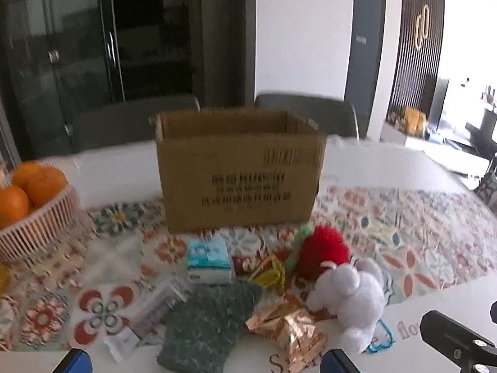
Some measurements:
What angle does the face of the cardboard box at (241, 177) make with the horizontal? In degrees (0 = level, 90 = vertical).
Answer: 90 degrees
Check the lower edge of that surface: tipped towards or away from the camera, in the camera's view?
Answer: away from the camera
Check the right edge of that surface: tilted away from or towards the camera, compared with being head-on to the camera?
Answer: away from the camera
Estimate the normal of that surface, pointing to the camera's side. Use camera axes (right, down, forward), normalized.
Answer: [0.22, 0.52, -0.82]
